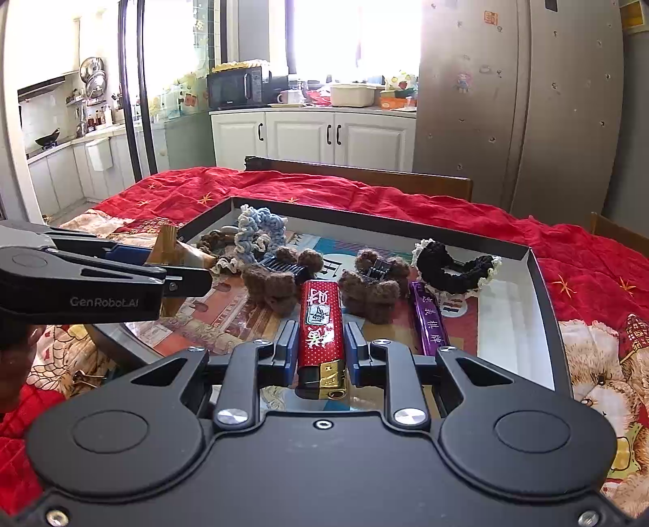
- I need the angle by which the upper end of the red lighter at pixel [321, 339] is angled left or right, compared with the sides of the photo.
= left by 1°
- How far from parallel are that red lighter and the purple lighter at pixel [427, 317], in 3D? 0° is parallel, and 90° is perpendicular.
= 4°
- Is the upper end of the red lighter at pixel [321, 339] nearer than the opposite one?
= no
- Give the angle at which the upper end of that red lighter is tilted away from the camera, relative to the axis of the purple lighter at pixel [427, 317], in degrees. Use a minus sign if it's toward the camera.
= 2
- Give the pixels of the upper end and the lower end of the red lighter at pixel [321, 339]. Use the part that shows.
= [320, 279] and [323, 399]
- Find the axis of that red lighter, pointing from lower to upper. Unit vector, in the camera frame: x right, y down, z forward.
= (-0.02, -0.55, 0.84)
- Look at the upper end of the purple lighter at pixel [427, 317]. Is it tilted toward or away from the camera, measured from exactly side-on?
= away from the camera
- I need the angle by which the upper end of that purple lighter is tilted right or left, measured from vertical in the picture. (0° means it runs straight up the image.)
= left by 17°
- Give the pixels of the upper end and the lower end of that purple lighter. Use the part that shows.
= [416, 280] and [438, 354]
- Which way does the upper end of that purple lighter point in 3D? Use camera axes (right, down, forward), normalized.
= (0.03, -0.58, 0.82)
